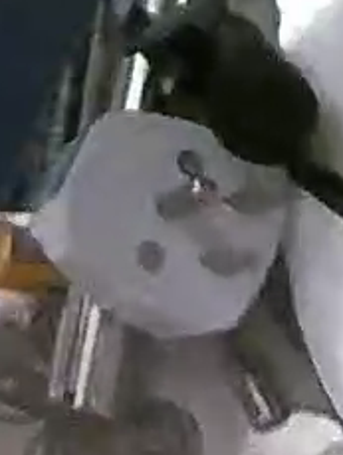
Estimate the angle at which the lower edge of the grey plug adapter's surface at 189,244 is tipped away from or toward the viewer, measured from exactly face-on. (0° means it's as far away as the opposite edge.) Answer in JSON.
{"direction": "toward", "degrees": 1}
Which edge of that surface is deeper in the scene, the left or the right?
Right.
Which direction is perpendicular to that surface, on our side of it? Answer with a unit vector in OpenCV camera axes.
[0.13, -0.03, -0.99]
